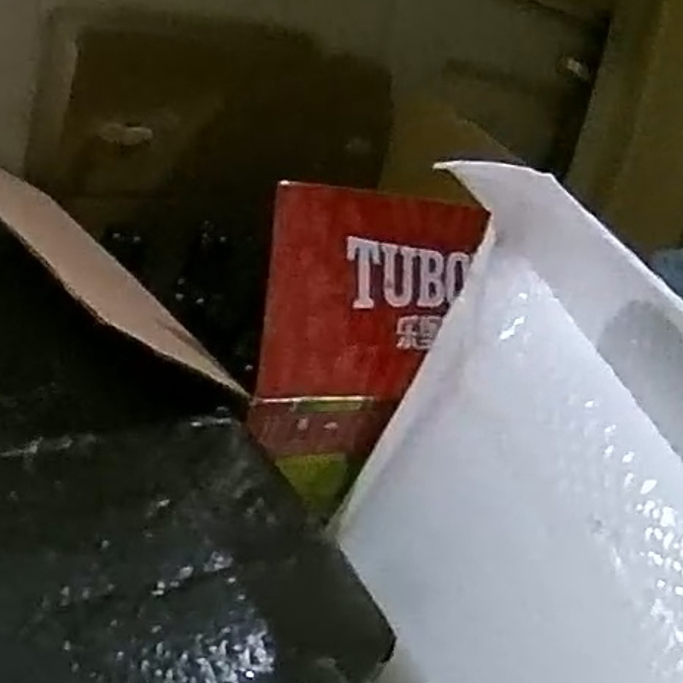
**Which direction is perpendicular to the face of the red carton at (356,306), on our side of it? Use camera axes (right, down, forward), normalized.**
x=0.66, y=0.13, z=-0.74

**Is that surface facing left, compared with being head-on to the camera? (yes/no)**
no

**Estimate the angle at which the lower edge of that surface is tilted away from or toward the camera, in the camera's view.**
away by 8 degrees

